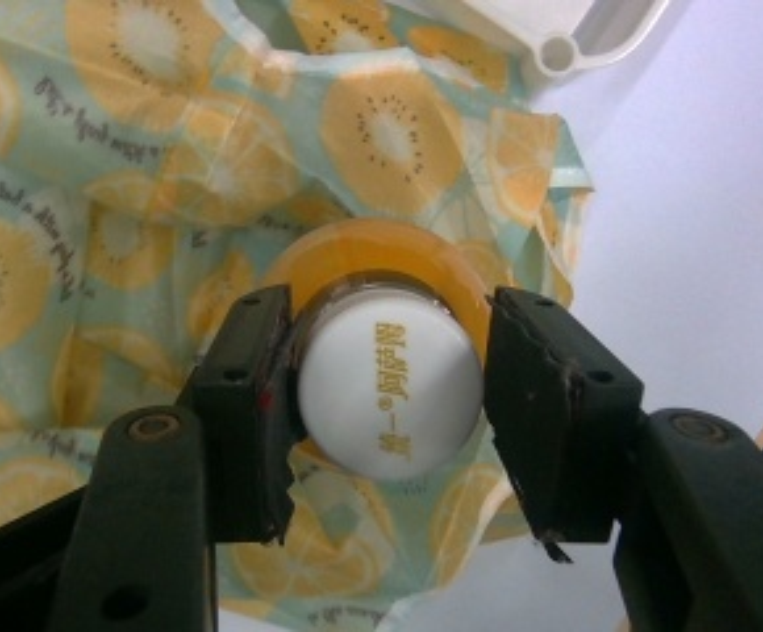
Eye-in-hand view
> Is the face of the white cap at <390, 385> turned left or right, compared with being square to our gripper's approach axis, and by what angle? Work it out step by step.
Normal (right, down, forward): x=0.05, y=0.16, z=-0.99
Fingers: x=-0.07, y=-0.30, z=0.95
Result: Left by 1 degree
